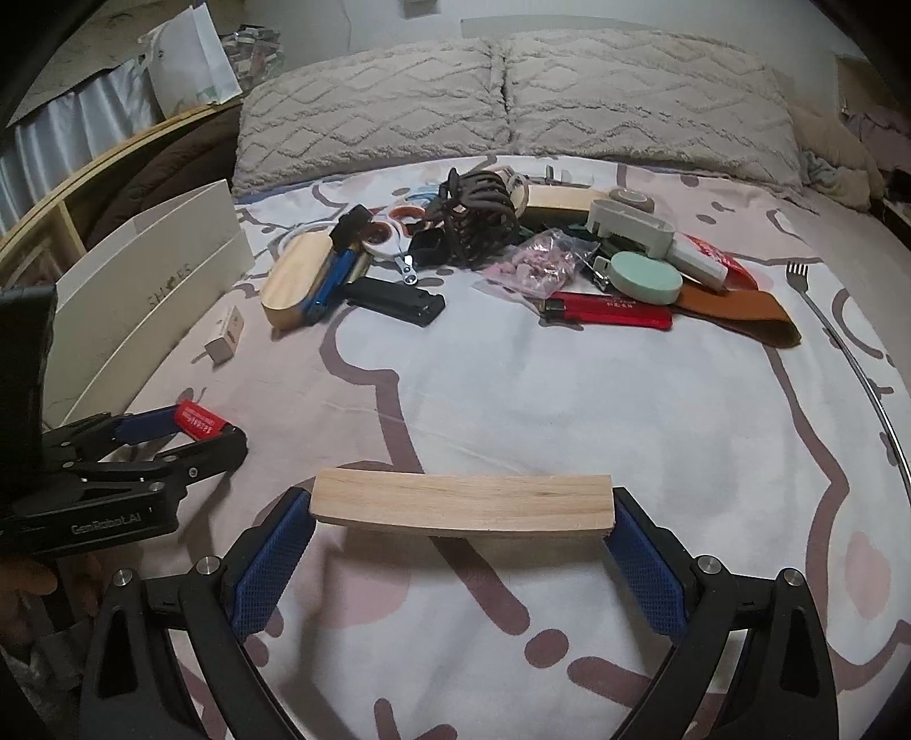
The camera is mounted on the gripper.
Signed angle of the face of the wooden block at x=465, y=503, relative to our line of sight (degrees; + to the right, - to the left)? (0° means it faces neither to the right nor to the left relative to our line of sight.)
-3

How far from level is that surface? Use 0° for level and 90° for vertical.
6 degrees

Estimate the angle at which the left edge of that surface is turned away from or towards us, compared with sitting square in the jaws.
away from us by 5 degrees

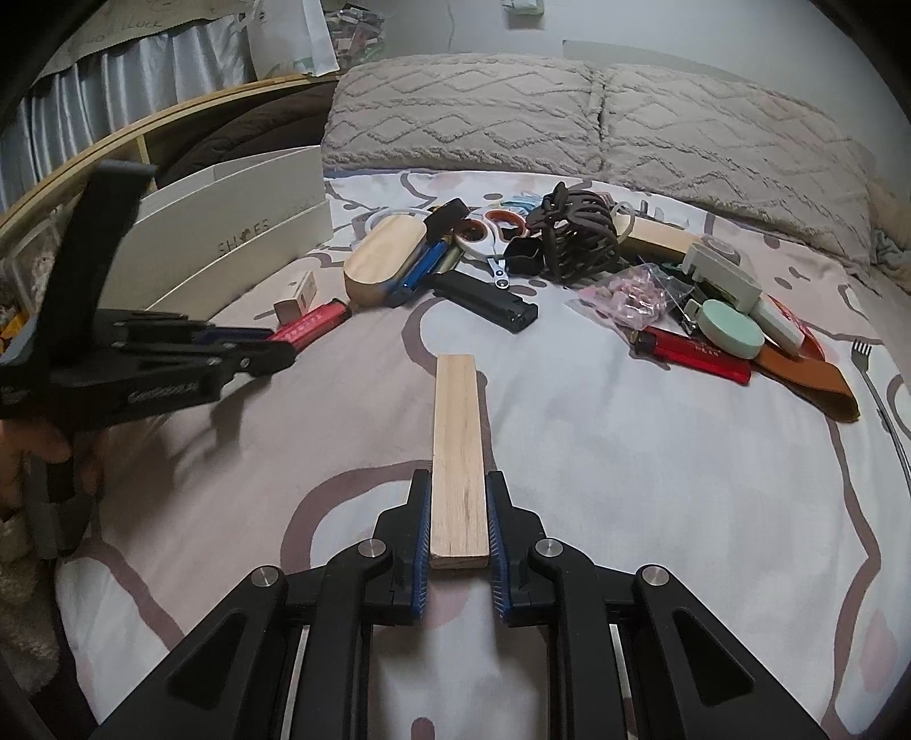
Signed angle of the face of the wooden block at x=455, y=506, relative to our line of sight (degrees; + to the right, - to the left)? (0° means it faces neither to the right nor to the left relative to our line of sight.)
-3

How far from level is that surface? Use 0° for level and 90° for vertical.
2 degrees

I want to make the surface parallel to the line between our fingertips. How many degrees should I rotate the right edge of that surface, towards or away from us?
turn it away from us by 2 degrees

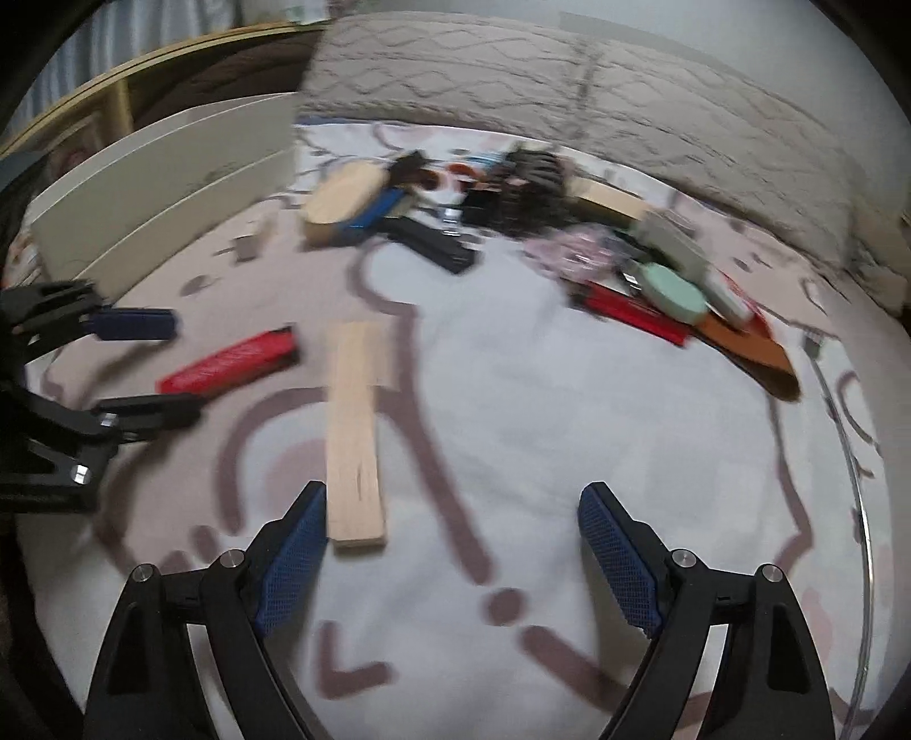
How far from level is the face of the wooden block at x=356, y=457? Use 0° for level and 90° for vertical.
1 degree

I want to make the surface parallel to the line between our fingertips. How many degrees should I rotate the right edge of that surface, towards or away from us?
turn it towards us by 3 degrees

